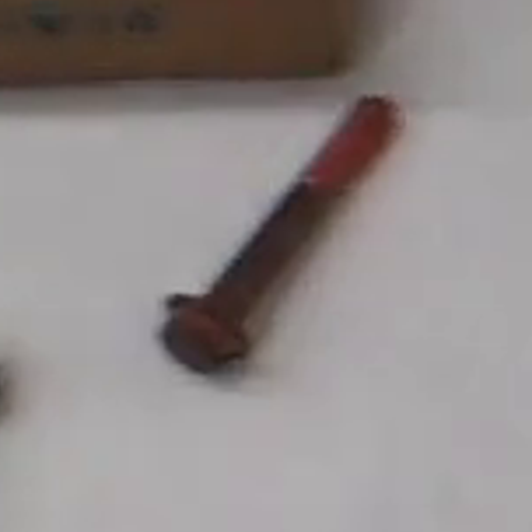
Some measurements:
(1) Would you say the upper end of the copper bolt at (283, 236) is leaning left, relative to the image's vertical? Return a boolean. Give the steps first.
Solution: Ends: upper (390, 99); lower (182, 364)
Result: False
